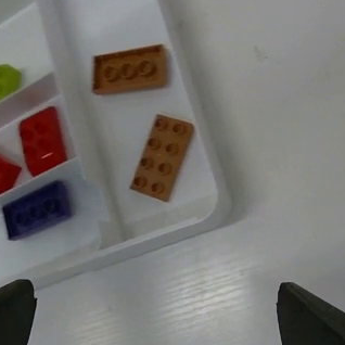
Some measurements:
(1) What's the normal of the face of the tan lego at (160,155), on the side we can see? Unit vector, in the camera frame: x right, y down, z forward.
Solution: x=-0.39, y=-0.22, z=-0.89
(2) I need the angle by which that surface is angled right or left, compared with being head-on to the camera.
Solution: 25° left
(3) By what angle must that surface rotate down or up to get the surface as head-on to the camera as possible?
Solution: turn it 16° down
